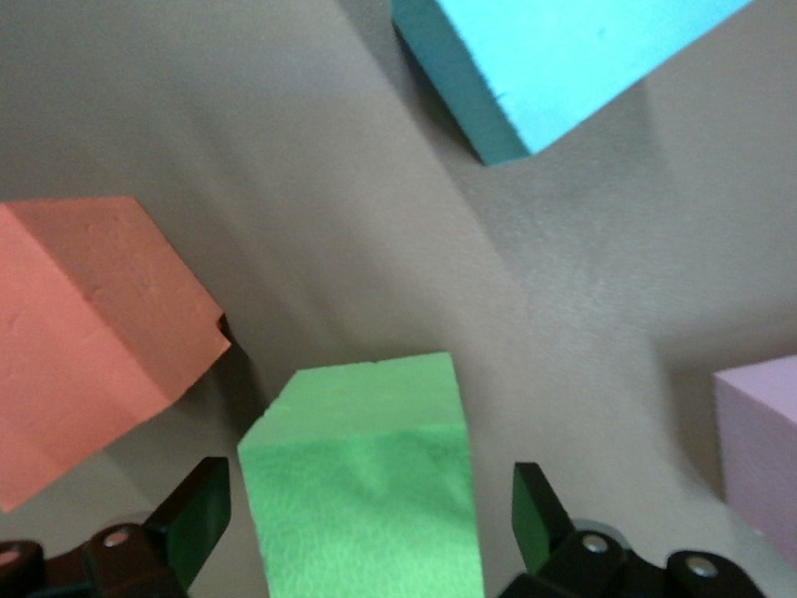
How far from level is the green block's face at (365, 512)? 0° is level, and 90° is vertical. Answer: 1°
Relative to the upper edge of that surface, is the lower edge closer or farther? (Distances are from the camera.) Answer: Farther
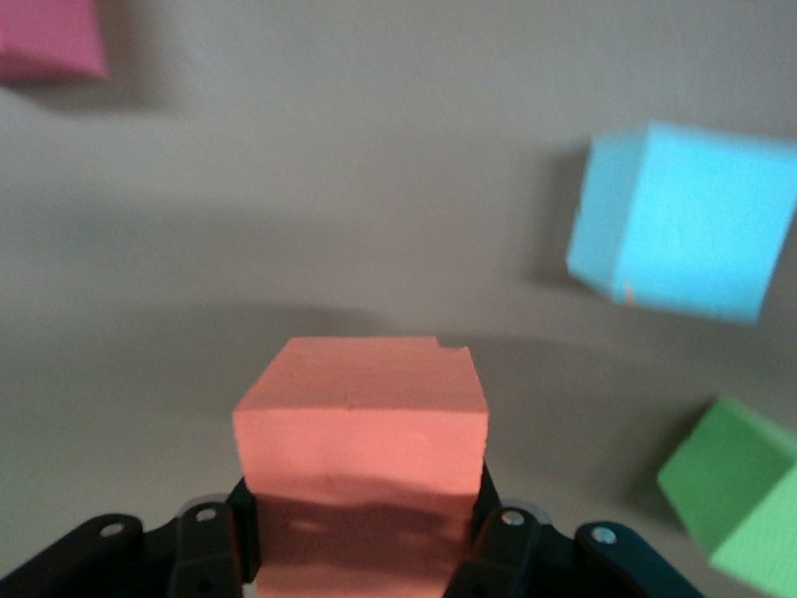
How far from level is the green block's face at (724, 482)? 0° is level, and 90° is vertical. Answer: 86°
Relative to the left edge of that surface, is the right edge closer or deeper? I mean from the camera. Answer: Closer
